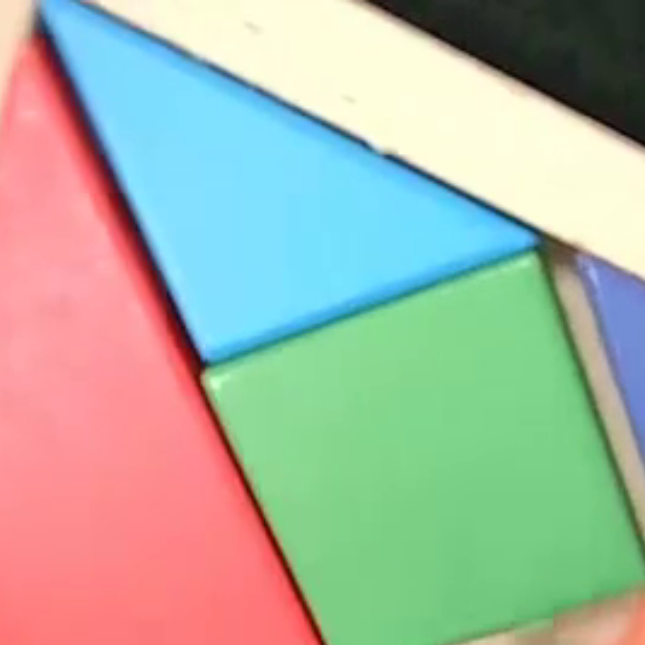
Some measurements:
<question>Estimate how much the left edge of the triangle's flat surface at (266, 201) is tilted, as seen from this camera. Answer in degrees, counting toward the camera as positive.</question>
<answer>-18</answer>
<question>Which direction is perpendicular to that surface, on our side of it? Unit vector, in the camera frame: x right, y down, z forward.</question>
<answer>(-0.26, 0.15, -0.95)</answer>
